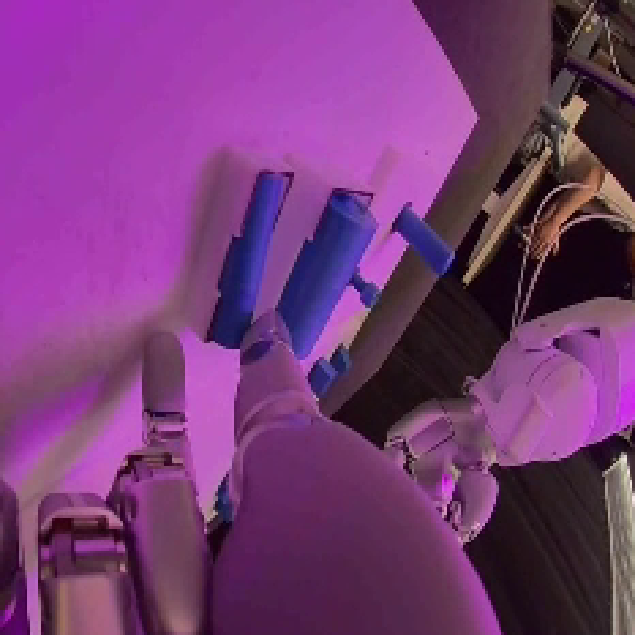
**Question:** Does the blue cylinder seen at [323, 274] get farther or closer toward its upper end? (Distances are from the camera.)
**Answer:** closer

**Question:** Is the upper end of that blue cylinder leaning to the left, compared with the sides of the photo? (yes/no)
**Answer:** no

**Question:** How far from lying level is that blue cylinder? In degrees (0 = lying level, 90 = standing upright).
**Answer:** 4°

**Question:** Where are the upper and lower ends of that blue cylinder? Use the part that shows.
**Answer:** [361, 201] and [285, 345]

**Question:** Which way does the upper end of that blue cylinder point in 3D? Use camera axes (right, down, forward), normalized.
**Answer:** (0.51, -0.73, -0.45)

